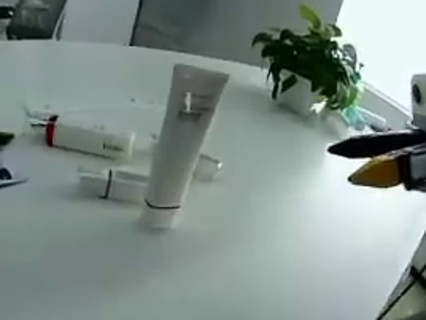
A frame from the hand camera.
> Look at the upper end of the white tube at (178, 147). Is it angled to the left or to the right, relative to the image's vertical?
right
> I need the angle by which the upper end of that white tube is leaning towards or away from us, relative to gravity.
2° away
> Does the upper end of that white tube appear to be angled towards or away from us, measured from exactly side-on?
towards
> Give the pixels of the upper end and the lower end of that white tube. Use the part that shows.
(202, 66) and (153, 227)
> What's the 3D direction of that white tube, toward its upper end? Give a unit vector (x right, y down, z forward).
x=0.32, y=-0.86, z=-0.40
